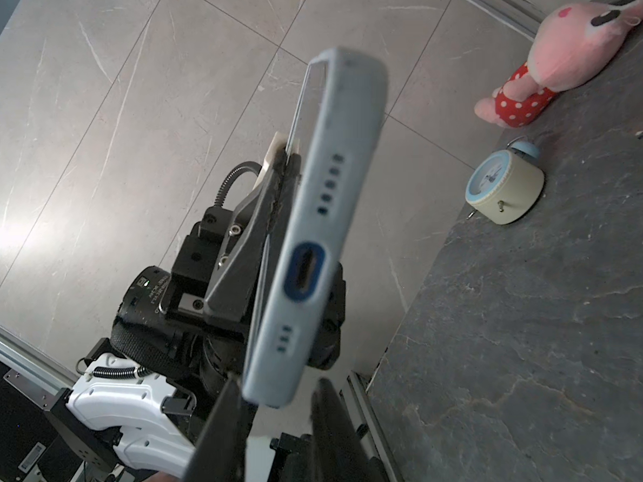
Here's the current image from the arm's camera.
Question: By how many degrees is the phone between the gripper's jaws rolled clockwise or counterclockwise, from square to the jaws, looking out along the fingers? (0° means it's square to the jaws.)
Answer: 16° CW

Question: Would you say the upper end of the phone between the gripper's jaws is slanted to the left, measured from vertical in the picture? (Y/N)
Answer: N

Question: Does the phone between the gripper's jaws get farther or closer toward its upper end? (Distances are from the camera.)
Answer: closer

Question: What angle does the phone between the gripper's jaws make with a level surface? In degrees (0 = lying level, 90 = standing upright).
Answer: 14°

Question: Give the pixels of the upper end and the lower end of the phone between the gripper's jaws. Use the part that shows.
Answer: 368,54 and 264,407

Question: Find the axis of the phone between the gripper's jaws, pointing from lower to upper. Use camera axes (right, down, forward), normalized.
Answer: [0.30, -0.90, -0.32]

